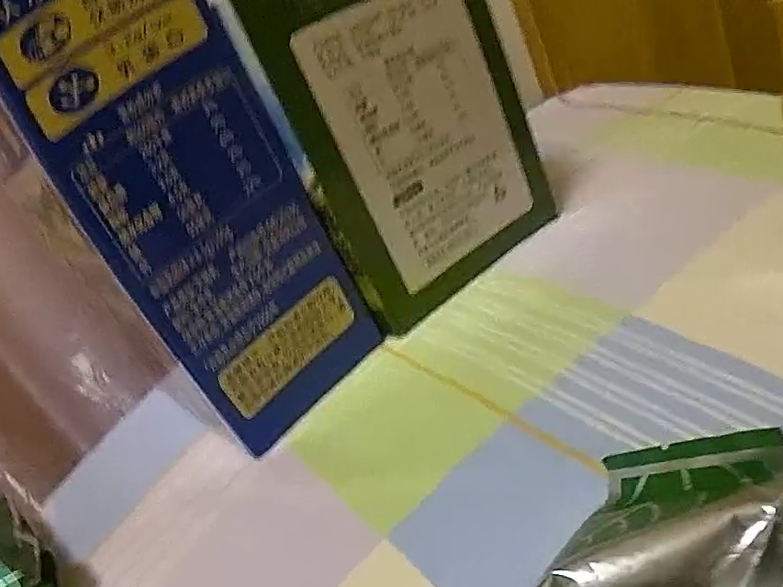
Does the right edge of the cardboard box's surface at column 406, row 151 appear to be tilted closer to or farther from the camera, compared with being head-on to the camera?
Farther
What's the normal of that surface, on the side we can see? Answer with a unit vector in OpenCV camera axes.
(0.53, 0.15, -0.84)
